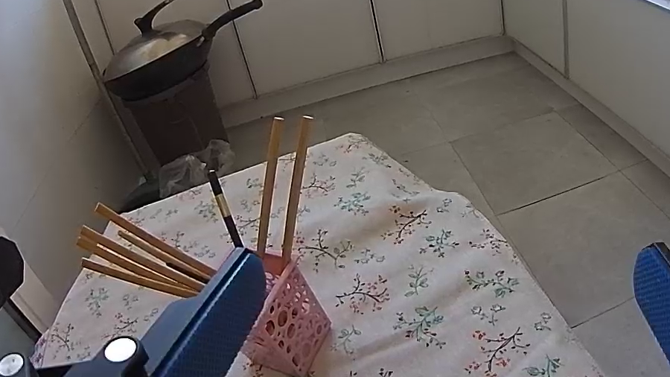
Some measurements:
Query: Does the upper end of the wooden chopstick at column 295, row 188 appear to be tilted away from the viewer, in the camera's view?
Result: no
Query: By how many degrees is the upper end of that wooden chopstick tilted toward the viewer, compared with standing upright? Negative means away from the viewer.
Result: -8
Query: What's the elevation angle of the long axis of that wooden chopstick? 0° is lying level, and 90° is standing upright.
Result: 60°
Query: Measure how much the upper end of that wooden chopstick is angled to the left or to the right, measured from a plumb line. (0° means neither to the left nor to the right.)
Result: 29° to the right
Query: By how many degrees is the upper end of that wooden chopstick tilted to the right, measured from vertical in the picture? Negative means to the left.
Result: 8
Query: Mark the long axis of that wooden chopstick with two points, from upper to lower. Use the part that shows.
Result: column 307, row 115 and column 286, row 261
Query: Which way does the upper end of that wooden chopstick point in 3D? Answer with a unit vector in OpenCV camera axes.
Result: (0.17, -0.92, -0.36)
